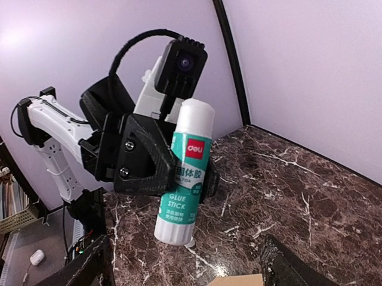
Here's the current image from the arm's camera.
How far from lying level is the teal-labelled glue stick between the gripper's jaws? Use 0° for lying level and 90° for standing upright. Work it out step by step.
Ends: lower (172,244); upper (201,100)
Axis, upper to lower (right, down, forward): [-0.19, 0.98, -0.07]
Up: [-0.26, -0.85, -0.46]
Result: 49 degrees
